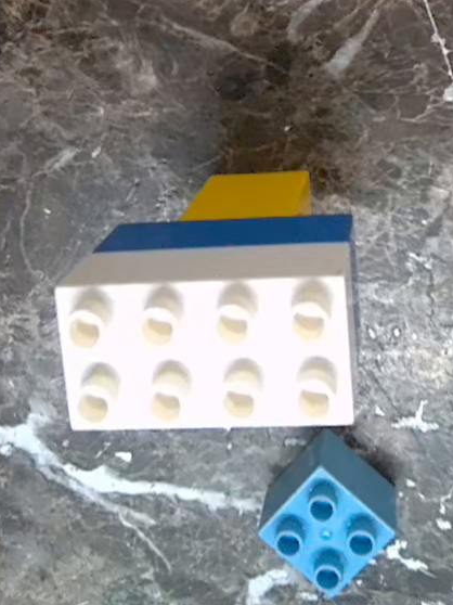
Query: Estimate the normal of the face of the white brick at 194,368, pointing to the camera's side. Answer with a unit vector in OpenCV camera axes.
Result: (-0.19, 0.38, -0.90)
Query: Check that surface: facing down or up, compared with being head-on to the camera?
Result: Down.
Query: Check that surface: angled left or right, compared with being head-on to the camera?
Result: Left.
